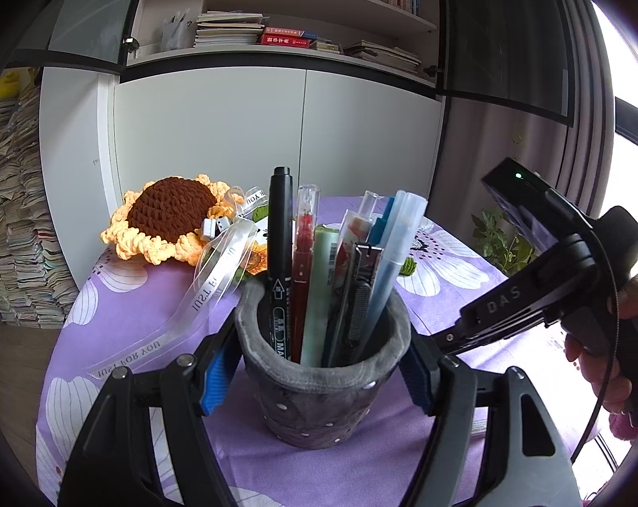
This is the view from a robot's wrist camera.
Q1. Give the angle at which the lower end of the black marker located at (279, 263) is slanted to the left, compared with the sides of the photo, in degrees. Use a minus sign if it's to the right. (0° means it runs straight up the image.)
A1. 1

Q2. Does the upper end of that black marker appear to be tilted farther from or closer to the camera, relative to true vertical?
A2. farther

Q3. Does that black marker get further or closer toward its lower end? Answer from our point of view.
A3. further

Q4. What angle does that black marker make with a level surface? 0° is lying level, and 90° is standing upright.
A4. 65°

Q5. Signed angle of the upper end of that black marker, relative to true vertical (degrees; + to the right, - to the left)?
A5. 1

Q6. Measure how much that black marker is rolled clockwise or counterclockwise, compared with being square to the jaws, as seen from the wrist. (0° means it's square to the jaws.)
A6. CW by 2°

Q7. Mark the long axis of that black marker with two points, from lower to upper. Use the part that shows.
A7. (280, 359) and (283, 167)

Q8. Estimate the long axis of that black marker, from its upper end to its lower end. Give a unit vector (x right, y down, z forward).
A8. (-0.04, 0.99, 0.11)

